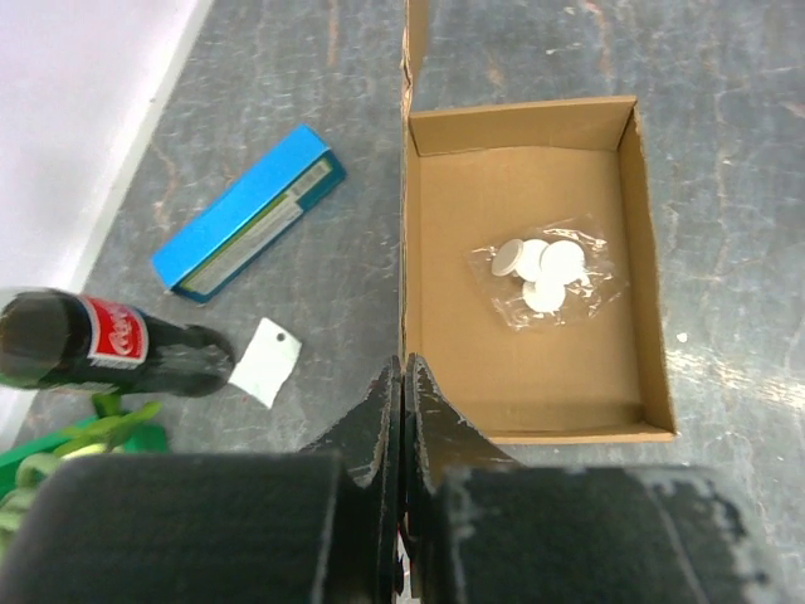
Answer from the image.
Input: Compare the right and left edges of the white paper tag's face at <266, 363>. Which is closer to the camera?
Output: right
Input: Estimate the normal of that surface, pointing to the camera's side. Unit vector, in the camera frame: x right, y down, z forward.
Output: [-0.23, -0.14, -0.96]
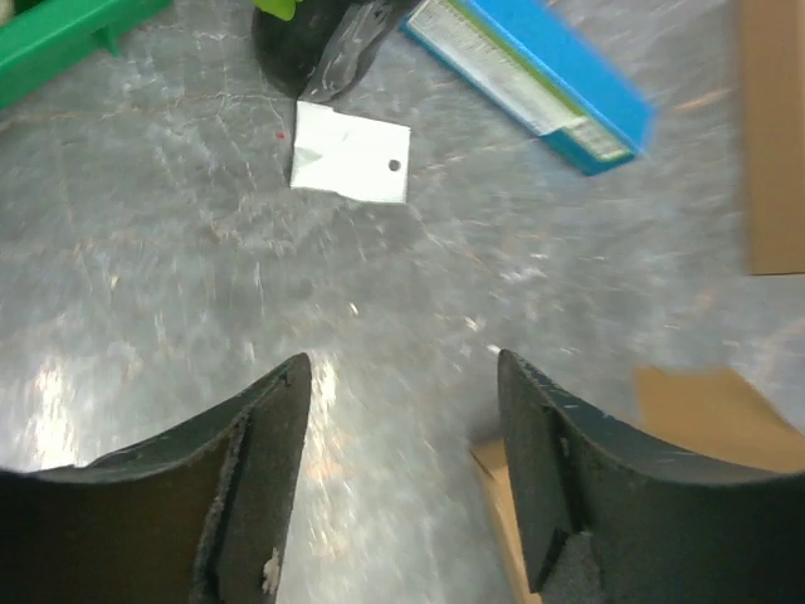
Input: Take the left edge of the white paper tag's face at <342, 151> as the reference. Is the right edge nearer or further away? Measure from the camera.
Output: further away
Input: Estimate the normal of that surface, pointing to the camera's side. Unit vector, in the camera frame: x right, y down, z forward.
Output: [0.36, -0.02, -0.93]
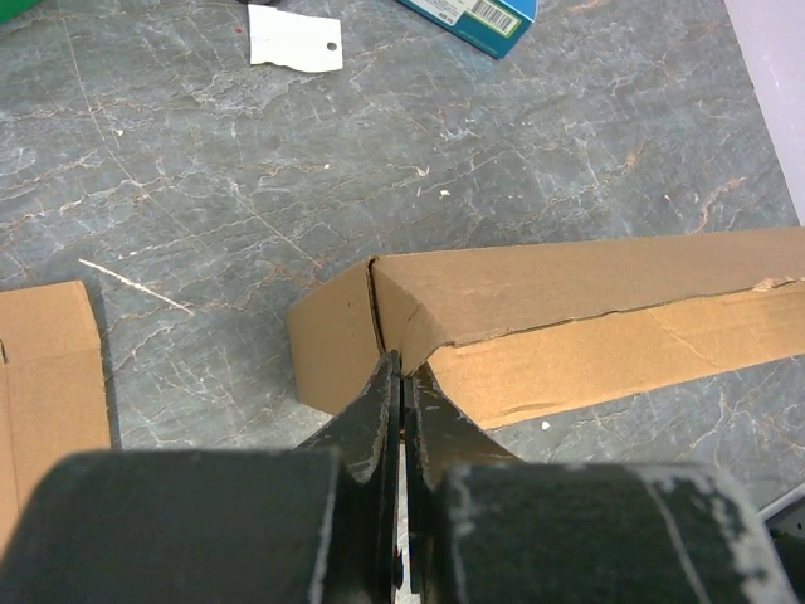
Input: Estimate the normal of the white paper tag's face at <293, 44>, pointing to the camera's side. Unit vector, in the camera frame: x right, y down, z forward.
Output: [0.30, -0.20, -0.93]
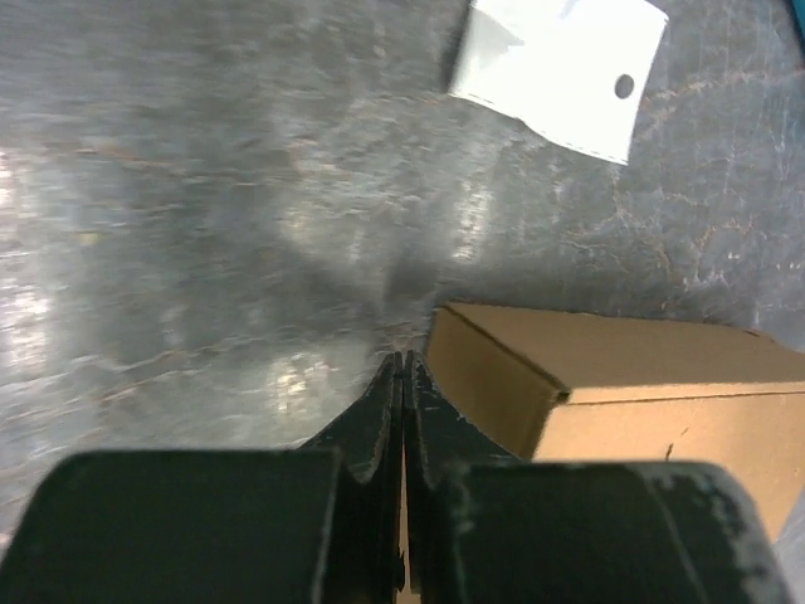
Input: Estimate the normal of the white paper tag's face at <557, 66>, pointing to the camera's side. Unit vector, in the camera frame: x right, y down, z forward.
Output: [0.35, 0.27, -0.90]
